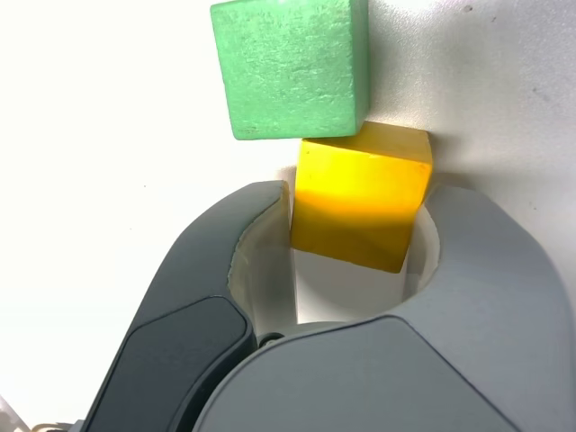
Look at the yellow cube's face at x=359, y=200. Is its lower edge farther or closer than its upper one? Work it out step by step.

Normal (right, down, forward): x=-0.34, y=0.38, z=-0.86
Result: Farther

